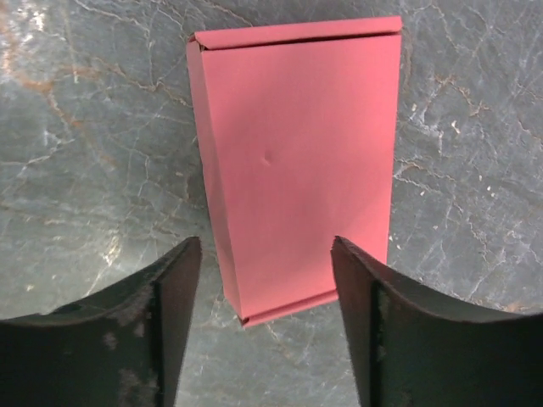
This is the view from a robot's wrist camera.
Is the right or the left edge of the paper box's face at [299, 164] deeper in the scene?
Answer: Right
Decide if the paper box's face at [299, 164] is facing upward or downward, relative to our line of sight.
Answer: Down
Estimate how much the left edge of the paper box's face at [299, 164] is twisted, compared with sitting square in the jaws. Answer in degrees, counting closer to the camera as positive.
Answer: 18
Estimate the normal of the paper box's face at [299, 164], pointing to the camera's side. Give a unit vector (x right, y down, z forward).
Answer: [0.33, 0.35, -0.88]
